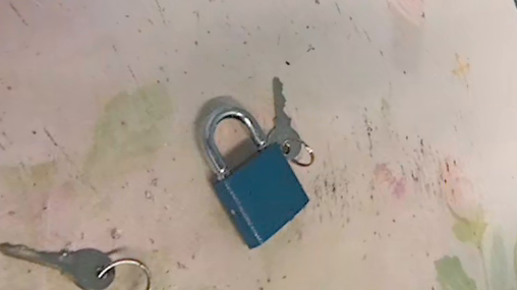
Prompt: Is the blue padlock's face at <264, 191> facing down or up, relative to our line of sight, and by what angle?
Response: 12° up

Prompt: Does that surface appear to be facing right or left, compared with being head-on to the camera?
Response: right

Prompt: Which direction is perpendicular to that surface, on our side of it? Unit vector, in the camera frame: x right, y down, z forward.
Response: [0.49, -0.22, -0.85]

